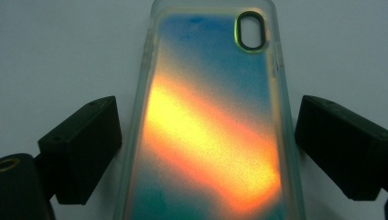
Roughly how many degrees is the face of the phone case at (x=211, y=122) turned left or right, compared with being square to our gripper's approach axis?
0 degrees
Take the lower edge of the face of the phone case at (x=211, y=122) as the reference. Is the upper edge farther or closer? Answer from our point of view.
farther
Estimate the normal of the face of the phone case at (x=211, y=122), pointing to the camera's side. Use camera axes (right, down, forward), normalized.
(0.01, -0.40, -0.92)
